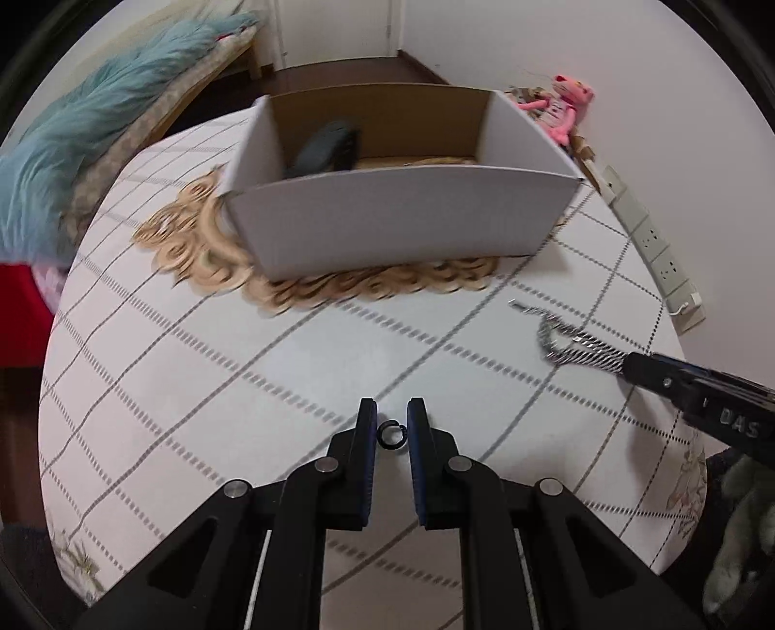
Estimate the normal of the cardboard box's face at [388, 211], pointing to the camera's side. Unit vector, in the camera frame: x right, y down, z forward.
x=0.17, y=0.89, z=-0.42
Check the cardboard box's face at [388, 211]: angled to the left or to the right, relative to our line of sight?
to the right
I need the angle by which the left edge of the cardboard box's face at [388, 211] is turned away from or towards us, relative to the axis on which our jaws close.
towards us by 10°
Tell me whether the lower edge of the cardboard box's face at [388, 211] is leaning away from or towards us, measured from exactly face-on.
away from us
